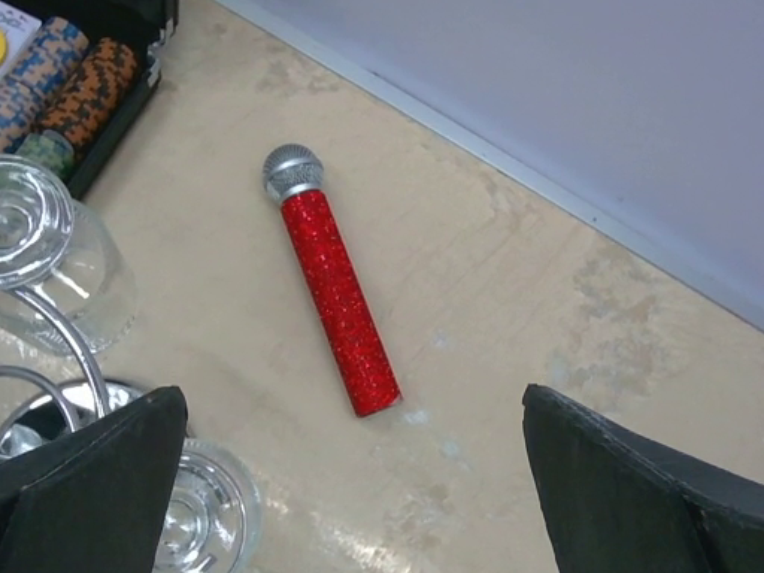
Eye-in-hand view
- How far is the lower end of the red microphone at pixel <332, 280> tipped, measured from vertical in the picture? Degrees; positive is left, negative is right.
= -21
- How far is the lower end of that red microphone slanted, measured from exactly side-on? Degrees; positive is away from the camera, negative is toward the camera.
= -14
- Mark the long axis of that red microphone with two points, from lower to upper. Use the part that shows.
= <381, 411> and <281, 145>
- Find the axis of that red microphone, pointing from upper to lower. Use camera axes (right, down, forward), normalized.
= (0.36, 0.91, -0.19)
